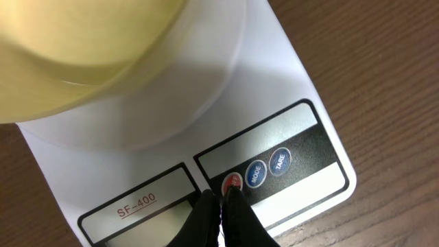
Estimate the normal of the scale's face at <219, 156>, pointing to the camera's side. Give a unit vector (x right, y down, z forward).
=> [0.00, 0.08, -1.00]
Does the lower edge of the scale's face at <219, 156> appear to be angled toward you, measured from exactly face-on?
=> no
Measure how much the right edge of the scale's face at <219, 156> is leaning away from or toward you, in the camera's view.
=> 0 degrees
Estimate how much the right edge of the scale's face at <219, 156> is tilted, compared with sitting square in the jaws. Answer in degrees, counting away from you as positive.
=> 0
